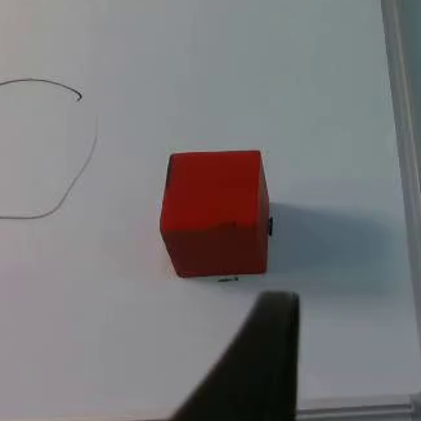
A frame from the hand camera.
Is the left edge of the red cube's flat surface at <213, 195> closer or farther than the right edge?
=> Farther.
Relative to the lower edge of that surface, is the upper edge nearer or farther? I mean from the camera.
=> Farther.
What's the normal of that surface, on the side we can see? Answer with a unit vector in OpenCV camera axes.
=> x=-0.17, y=-0.56, z=-0.81
